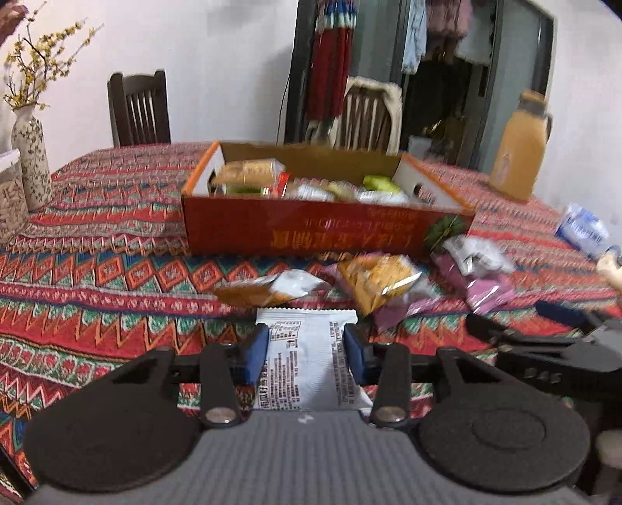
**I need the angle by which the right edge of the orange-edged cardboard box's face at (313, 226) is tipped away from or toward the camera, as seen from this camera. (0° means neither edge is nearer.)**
10° away

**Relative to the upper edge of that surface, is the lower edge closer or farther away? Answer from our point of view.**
Farther away

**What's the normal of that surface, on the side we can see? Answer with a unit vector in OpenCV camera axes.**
[0.13, 0.62, -0.78]

